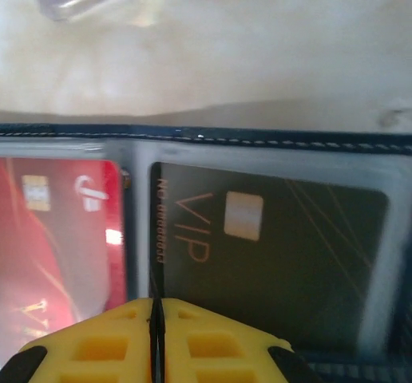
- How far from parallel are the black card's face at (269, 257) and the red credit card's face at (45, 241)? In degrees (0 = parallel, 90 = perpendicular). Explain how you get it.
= Normal (right, down, forward): [-0.07, 0.24, -0.97]
Other normal: [-0.11, 0.27, -0.96]
Result: 3 degrees
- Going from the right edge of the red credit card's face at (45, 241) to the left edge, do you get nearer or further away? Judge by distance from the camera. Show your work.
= Normal (right, down, forward): [-0.11, 0.27, -0.96]
Result: Further away
